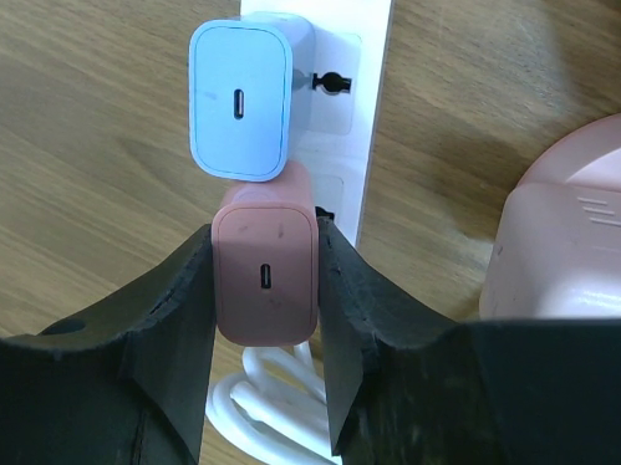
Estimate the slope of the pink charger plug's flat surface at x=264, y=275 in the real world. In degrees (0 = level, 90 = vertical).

12°

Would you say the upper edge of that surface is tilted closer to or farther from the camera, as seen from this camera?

closer

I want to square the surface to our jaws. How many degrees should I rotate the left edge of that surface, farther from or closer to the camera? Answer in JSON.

{"turn": "closer", "degrees": 2}

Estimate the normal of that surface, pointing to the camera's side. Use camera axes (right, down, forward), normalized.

(0.00, 0.35, -0.94)

